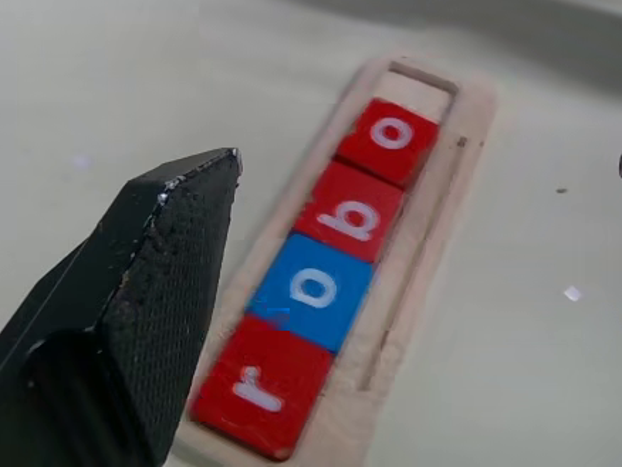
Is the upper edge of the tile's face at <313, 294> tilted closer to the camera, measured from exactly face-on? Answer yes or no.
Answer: no
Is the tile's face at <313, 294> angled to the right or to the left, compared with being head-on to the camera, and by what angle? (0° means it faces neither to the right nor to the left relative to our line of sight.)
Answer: 4 degrees to the right
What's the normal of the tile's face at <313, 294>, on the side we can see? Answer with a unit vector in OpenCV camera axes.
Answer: x=0.07, y=-0.40, z=-0.92
